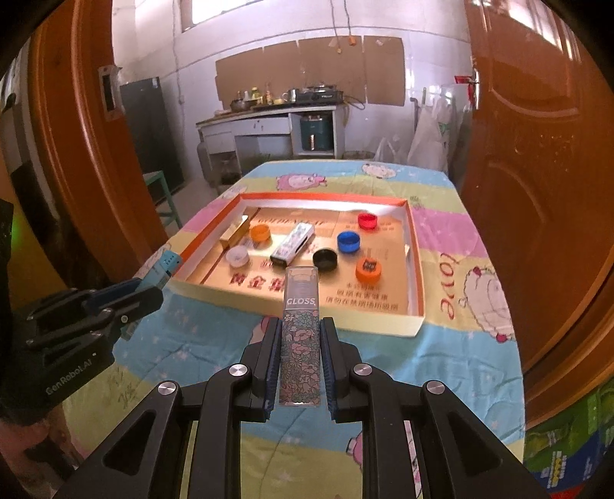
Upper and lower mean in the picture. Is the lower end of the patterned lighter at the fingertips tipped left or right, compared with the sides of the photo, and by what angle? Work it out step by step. Ends: lower (297, 405); upper (302, 266)
Result: left by 2°
